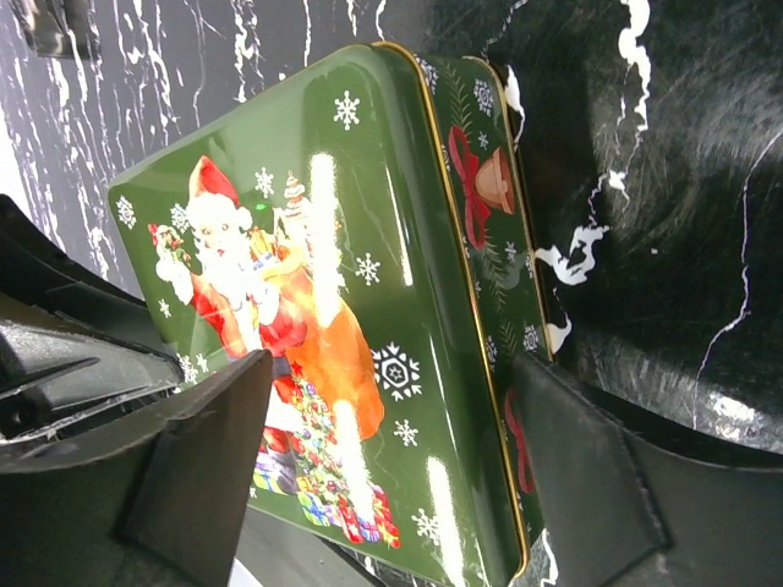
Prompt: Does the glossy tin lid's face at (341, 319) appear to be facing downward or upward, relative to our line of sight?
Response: Down

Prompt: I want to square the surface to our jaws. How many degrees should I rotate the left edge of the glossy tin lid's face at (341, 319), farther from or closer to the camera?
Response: Turn it closer to the camera by 38 degrees

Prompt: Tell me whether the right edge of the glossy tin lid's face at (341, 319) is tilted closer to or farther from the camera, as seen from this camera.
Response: Closer

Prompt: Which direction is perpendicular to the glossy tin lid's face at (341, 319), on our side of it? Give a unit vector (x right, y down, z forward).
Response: x=-0.62, y=0.27, z=-0.74

